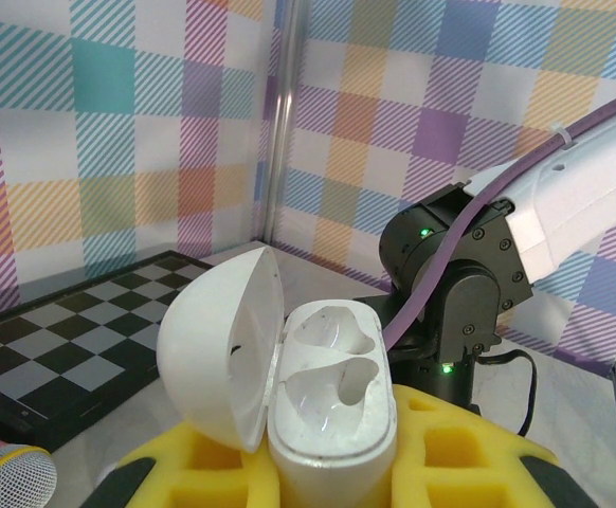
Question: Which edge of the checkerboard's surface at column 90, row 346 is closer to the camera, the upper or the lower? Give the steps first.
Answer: Normal (right, down, forward): [0.16, -0.92, -0.37]
Result: The lower edge

